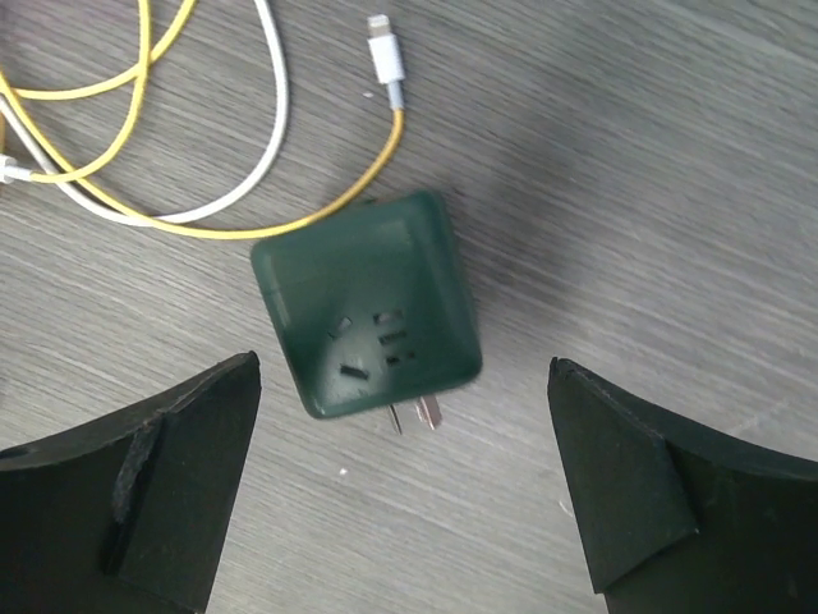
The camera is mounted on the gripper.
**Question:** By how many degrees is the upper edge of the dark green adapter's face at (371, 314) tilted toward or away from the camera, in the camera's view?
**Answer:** 14° toward the camera

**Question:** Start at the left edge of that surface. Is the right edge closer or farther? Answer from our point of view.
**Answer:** Closer

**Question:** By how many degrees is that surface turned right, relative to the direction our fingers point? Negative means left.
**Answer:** -7

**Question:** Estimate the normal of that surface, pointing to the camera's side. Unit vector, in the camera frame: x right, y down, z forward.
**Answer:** (-0.10, 0.22, -0.97)

